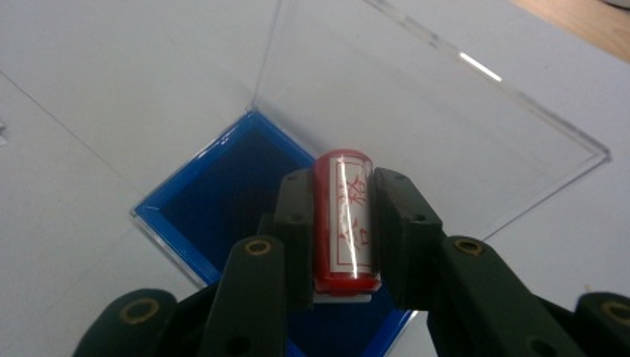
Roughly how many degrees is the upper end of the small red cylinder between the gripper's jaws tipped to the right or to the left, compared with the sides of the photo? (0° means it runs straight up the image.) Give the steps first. Ends: upper (341, 149); lower (345, 295)
Result: 2 degrees to the left
